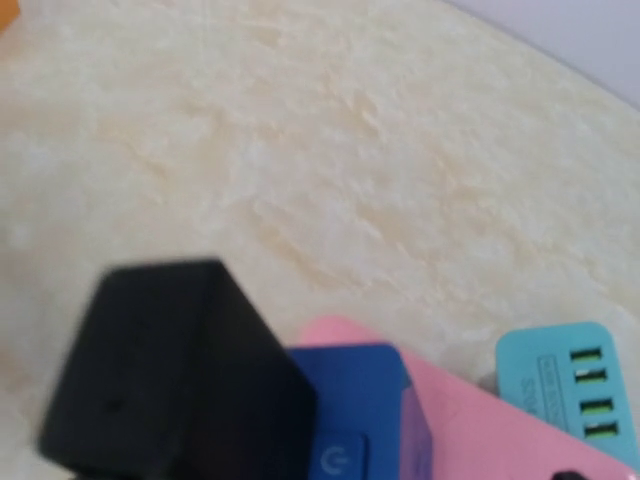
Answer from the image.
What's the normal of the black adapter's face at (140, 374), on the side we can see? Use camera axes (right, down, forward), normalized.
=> (-0.23, -0.64, -0.74)
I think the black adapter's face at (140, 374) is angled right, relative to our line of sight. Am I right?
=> Nope.
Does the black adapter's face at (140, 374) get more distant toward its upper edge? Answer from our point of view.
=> Yep.
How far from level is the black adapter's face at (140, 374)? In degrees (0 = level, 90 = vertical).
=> 19°.
